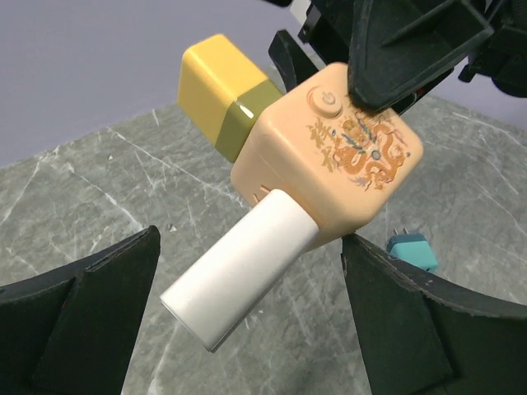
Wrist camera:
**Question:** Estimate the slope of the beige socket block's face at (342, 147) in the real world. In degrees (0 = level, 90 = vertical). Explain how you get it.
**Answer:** Normal (right, down, forward): x=0.29, y=-0.32, z=-0.90
Up: x=0.01, y=-0.70, z=-0.71
Result: 30°

